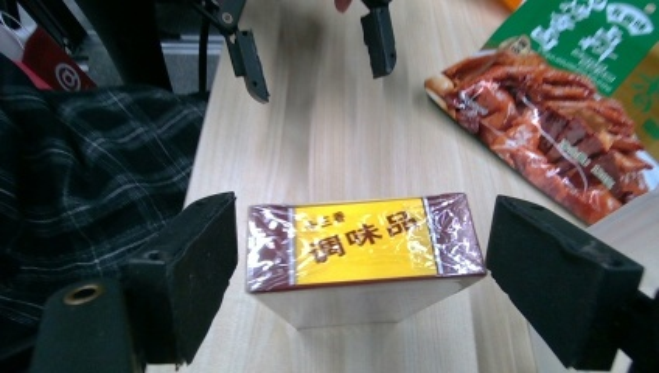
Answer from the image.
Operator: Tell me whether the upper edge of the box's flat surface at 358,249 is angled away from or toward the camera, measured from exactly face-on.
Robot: Away.
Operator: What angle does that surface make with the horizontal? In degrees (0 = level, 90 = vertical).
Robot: 2°.
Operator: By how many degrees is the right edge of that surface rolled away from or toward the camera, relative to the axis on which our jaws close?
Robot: 0°.
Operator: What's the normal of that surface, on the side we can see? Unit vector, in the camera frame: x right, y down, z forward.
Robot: [0.00, -0.42, -0.91]
